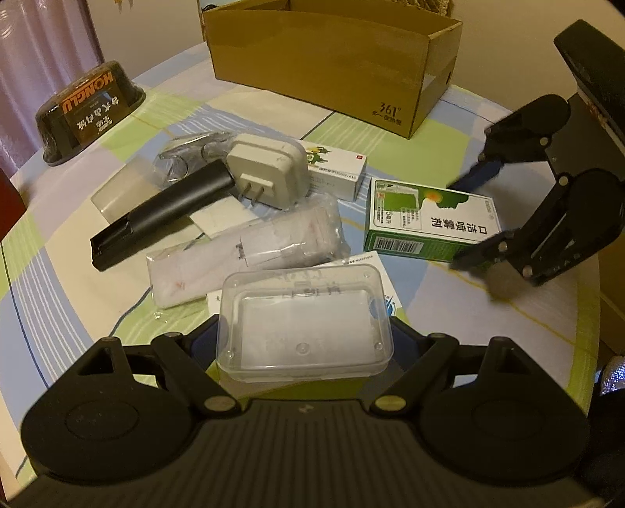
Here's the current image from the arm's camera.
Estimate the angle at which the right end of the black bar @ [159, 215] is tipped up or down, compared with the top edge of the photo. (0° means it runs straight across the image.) 33° up
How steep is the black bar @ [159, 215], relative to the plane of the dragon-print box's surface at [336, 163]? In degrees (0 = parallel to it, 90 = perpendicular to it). 7°
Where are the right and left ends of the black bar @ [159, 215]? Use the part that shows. [230, 171] and [91, 263]
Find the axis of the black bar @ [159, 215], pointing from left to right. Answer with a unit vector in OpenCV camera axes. [0.84, -0.51, 0.17]
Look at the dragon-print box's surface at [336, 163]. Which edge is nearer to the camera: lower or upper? The lower edge
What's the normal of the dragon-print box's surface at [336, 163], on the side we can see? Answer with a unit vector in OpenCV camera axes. [0.00, -0.52, -0.85]
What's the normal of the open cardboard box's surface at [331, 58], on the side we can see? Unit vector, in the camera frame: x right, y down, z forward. [-0.56, 0.72, -0.41]
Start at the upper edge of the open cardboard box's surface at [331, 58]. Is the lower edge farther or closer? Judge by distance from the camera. Farther
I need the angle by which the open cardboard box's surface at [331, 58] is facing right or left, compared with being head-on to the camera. 33° left
